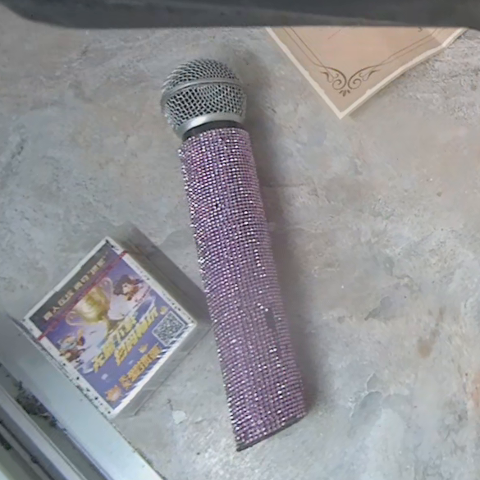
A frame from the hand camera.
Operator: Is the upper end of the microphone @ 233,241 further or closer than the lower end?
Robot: further
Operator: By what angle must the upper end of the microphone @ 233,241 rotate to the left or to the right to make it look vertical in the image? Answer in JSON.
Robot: {"turn": "right", "degrees": 11}
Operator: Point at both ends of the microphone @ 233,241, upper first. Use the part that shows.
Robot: 197,59 and 271,435
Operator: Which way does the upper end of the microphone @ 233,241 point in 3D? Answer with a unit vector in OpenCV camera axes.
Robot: [-0.24, -0.93, 0.28]
